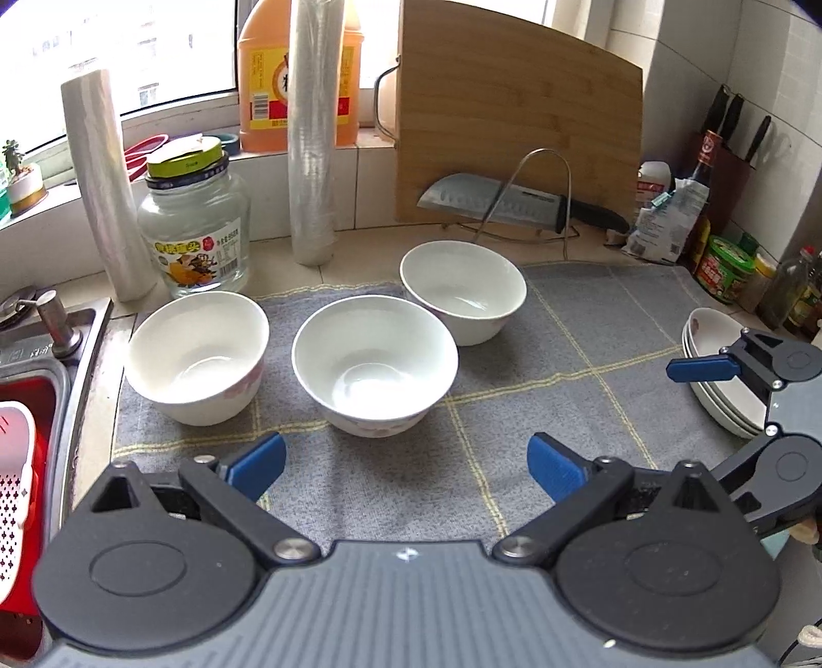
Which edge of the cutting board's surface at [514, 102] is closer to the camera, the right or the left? Left
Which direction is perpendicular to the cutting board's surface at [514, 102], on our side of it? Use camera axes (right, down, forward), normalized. x=0.32, y=0.43, z=-0.84
